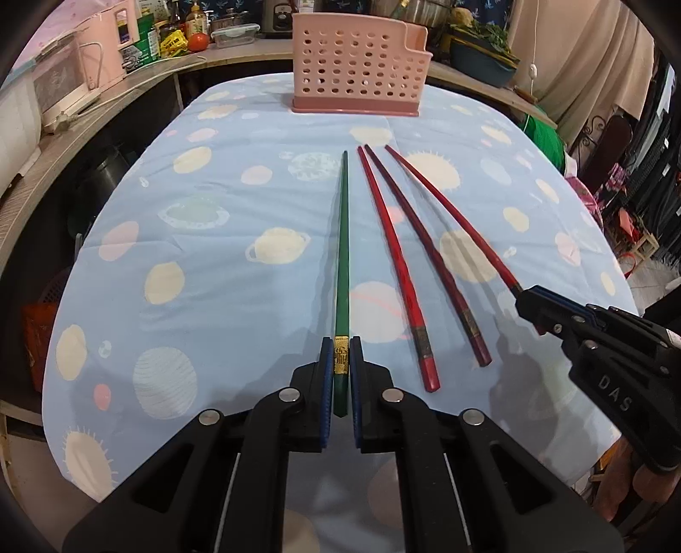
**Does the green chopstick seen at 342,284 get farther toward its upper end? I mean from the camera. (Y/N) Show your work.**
Ends: upper 345,151; lower 340,416
Axis, lower to upper (right, down, forward): [0.02, -0.76, 0.65]
Result: Y

